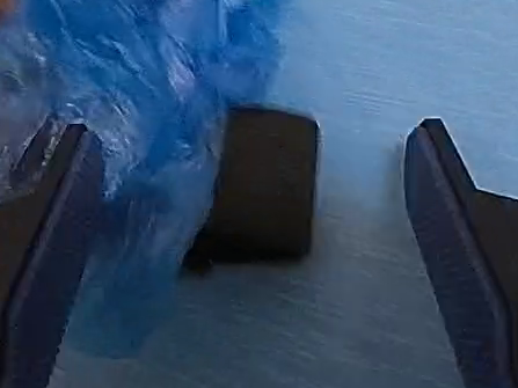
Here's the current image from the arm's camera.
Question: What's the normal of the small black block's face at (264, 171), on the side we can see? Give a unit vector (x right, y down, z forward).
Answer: (0.03, -0.23, -0.97)

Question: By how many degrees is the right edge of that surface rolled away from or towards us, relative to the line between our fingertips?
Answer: 1 deg away from us

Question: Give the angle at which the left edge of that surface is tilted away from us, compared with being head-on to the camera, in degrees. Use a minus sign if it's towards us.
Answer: -2

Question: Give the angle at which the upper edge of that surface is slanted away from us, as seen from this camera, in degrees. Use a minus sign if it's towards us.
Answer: 15

